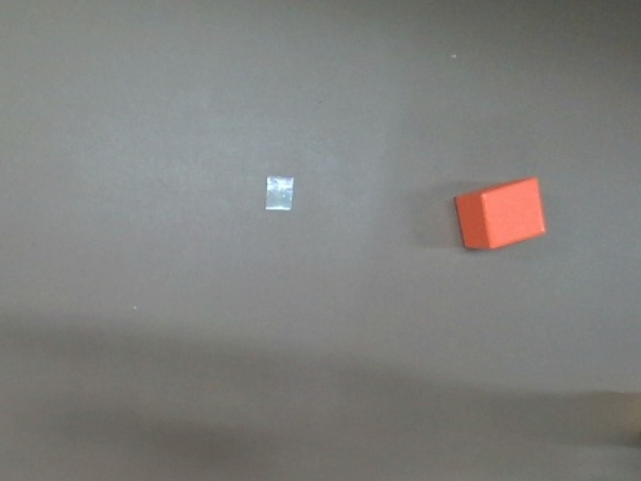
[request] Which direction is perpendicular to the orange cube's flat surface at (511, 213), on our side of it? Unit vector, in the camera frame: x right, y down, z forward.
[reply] [0.27, 0.03, -0.96]
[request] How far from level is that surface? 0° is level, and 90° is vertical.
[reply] 3°
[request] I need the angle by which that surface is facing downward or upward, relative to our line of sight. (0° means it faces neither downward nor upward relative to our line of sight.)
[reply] down by 1°
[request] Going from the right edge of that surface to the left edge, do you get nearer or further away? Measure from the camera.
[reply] nearer
